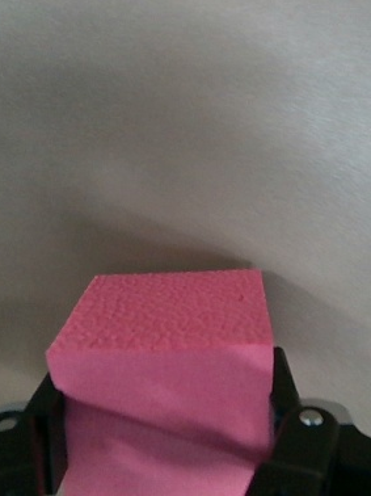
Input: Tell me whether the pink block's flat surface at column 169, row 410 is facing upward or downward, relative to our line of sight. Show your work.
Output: Normal (right, down, forward): (-0.08, 0.32, -0.94)
Result: downward
